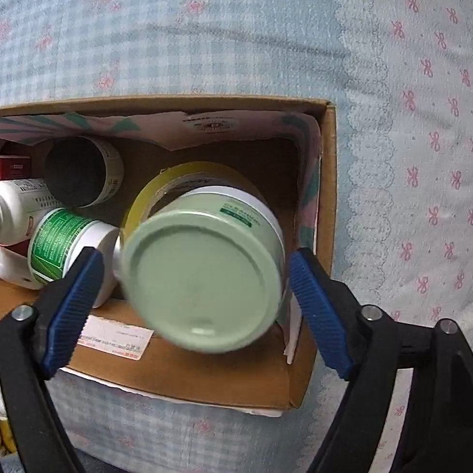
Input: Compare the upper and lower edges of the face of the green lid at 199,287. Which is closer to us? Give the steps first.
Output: Normal (right, down, forward): [-0.08, 0.34, -0.94]
Result: Upper
